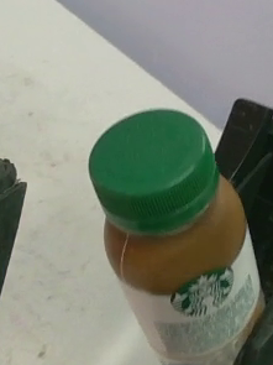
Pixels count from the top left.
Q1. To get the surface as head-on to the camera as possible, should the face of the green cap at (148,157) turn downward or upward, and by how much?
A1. turn it down by 42°

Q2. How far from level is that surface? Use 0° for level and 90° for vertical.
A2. 36°

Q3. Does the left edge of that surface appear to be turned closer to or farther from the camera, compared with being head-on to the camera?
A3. farther

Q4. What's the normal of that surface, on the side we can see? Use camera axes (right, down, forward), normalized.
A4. [-0.18, -0.62, -0.76]

